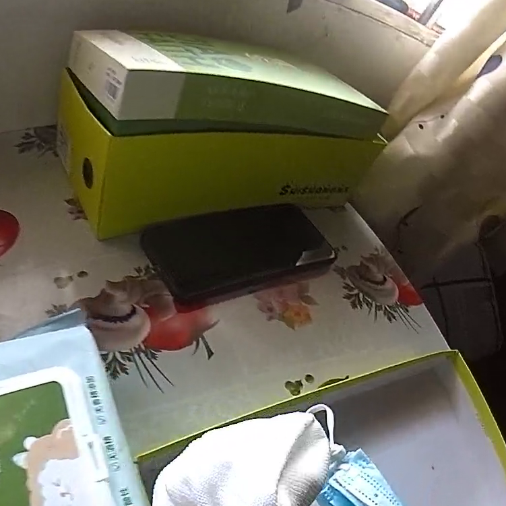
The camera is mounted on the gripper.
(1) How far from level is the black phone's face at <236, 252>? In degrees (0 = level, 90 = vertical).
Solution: 1 degree
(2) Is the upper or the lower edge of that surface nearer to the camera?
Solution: the lower edge
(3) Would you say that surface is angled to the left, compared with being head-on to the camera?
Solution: no
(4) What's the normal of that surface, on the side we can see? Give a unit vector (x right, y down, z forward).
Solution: [0.33, -0.66, -0.67]
